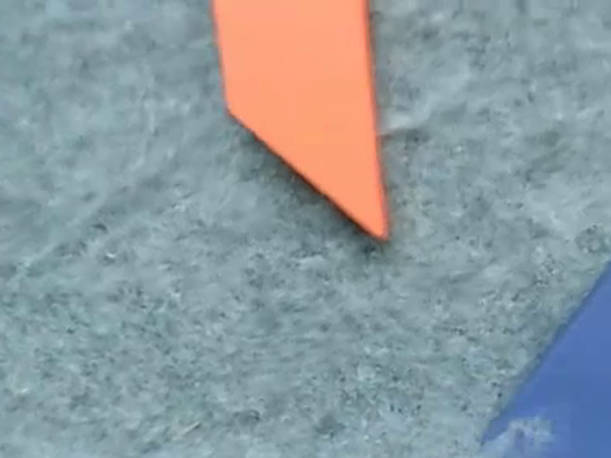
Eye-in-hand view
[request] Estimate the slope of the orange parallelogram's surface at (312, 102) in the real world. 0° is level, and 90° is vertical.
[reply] 3 degrees
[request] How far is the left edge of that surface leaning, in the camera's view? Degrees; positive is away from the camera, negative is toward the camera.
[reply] 13
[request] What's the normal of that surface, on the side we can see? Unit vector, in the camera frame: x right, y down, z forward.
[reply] [-0.23, -0.01, -0.97]
